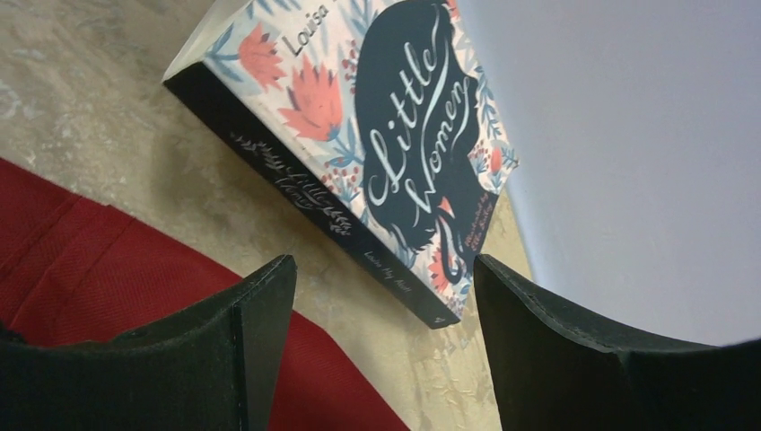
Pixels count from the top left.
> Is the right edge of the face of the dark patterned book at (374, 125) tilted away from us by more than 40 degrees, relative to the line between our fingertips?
yes
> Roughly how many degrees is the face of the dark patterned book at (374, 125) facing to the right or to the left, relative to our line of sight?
49 degrees to the right
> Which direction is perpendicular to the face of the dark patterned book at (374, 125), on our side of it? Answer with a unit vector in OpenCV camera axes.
x=0.77, y=0.07, z=-0.64
